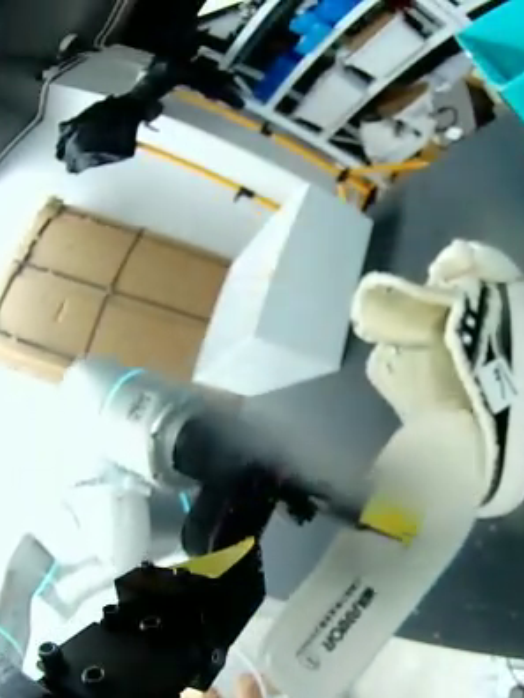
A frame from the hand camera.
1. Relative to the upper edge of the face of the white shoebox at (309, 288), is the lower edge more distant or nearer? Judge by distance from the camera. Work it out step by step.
Normal (right, down, forward): (0.39, -0.20, -0.90)
Result: nearer
